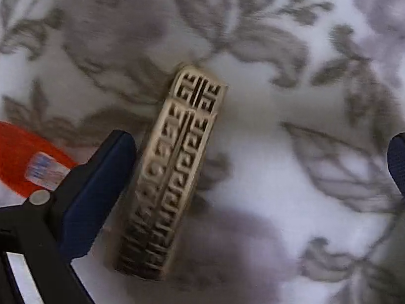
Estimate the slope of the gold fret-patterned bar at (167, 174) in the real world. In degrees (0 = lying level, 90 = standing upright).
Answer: 1 degree.
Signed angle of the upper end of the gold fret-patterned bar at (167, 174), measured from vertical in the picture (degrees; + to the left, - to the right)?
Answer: -18
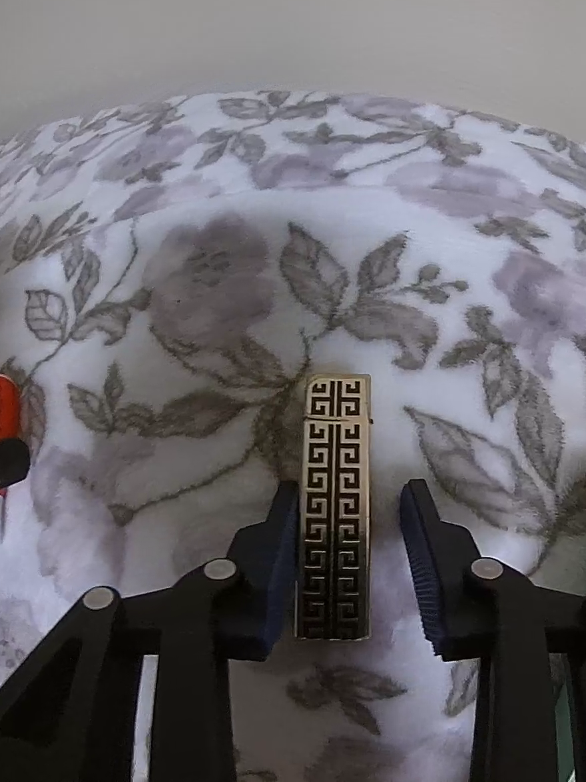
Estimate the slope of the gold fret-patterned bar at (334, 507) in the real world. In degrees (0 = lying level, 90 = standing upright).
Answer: 3 degrees.
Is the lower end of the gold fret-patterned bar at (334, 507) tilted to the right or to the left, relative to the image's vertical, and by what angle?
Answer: Left by 2 degrees.
